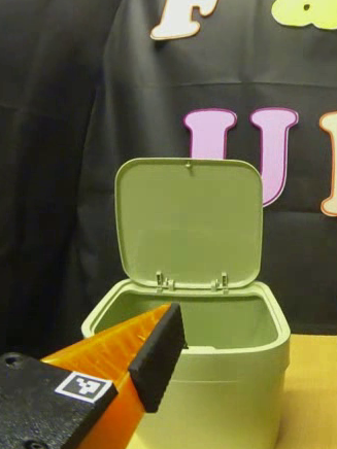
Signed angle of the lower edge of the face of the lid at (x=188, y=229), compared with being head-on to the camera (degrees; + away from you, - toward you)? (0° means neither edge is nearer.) 17
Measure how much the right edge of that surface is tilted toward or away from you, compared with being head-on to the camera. toward by 3°
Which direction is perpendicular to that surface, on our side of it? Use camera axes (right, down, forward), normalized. x=-0.11, y=0.27, z=-0.96
